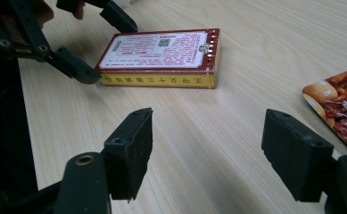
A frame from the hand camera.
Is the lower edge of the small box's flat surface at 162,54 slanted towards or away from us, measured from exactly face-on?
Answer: towards
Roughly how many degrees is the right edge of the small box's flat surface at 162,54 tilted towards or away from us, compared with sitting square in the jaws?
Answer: towards by 11 degrees
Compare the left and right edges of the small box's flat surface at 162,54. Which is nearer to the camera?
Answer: right
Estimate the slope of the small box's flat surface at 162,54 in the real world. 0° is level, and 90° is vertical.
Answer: 1 degree
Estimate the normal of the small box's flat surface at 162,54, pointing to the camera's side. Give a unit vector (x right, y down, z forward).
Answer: [-0.25, -0.53, -0.81]
